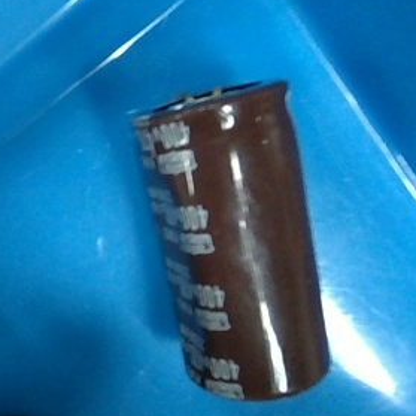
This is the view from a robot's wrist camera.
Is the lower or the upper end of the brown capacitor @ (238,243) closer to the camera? upper
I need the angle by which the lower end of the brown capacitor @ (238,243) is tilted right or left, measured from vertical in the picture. 9 degrees right
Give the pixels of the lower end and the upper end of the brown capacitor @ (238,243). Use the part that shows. (262,399) and (214,90)
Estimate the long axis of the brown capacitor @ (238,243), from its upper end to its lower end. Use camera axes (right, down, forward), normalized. (0.16, 0.96, 0.24)
